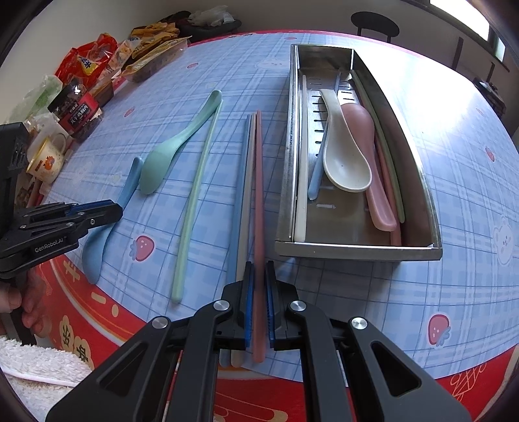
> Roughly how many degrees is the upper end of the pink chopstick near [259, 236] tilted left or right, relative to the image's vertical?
0°.
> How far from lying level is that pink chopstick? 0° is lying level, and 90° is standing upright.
0°.
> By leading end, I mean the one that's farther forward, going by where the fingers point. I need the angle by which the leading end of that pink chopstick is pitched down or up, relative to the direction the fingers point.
51° up.
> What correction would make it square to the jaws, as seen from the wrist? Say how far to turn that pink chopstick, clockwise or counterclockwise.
0°.
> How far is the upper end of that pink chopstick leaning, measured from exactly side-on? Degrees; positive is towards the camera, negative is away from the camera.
-28
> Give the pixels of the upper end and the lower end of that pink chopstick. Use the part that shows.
[258, 110] and [259, 362]
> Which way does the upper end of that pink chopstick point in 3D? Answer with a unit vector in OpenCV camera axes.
(0.00, -0.90, 0.43)
